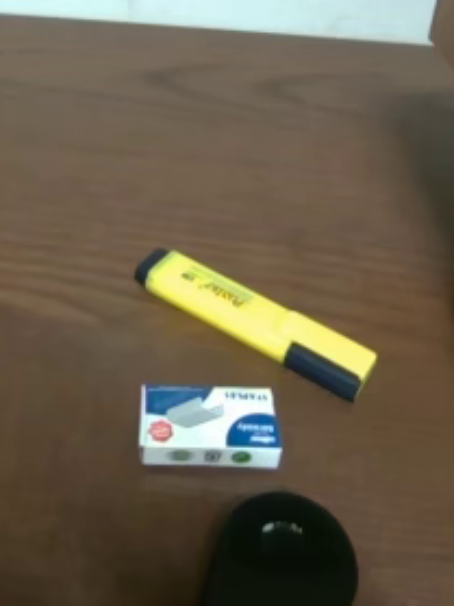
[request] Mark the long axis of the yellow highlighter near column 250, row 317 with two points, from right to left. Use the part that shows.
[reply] column 367, row 379 and column 142, row 259
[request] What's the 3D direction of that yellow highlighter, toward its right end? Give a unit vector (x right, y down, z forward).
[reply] (0.84, 0.44, -0.31)
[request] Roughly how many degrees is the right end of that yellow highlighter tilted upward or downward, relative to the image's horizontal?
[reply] 28° downward
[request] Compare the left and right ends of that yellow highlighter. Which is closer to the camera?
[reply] The right end
